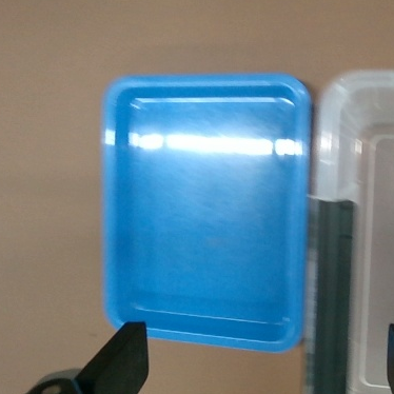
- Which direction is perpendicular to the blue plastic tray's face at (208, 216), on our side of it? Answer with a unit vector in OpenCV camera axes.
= [-0.40, 0.07, -0.92]
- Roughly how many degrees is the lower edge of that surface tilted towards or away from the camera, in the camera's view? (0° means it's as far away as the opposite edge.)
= 7 degrees away
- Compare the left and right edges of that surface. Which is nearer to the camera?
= right
